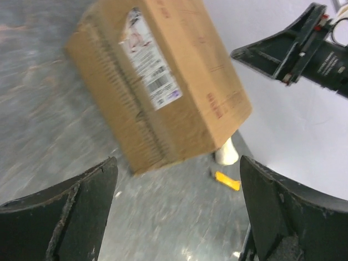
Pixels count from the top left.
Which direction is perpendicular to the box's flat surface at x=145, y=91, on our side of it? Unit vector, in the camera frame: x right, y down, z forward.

[-0.54, 0.36, -0.76]

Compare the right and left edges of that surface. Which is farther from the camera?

left

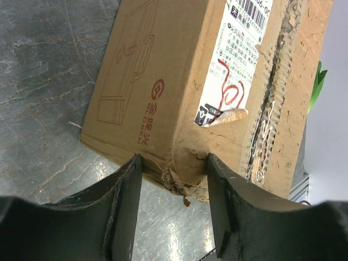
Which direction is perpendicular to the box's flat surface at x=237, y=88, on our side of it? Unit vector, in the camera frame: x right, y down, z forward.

[0.61, 0.12, -0.78]

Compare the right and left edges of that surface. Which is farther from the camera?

right

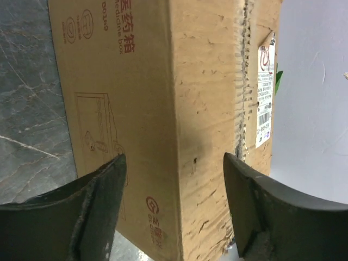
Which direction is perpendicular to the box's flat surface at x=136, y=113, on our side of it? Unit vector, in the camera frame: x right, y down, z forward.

[-0.68, 0.22, -0.70]

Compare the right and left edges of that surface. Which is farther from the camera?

left

